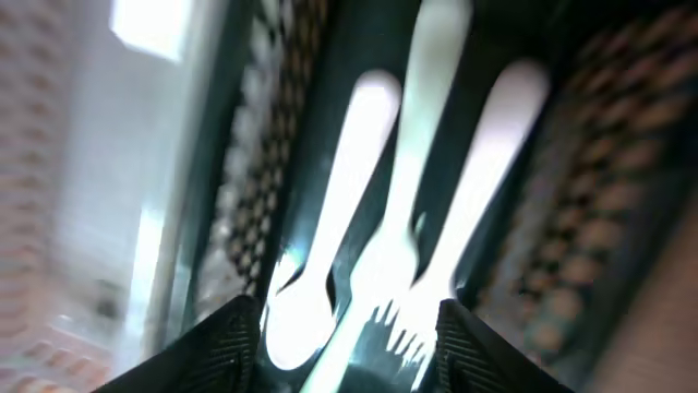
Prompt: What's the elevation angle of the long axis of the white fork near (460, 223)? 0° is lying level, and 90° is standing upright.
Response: 2 deg

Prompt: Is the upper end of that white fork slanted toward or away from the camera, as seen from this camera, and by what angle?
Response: 12 deg toward the camera

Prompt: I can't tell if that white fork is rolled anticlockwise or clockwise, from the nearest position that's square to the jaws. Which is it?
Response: clockwise

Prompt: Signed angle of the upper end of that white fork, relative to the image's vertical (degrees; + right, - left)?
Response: 24

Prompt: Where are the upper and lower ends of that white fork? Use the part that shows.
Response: (532, 61) and (391, 376)

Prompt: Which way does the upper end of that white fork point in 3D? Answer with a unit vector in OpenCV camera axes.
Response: [0.34, -0.92, -0.22]

